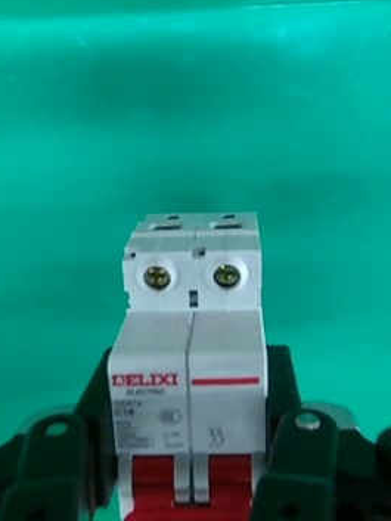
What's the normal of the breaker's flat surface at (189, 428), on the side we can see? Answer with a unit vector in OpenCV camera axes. x=-0.10, y=0.21, z=-0.97
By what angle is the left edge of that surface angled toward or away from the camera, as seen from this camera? away by 7°
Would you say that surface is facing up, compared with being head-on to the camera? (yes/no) no
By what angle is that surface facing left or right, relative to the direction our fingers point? left by 3°
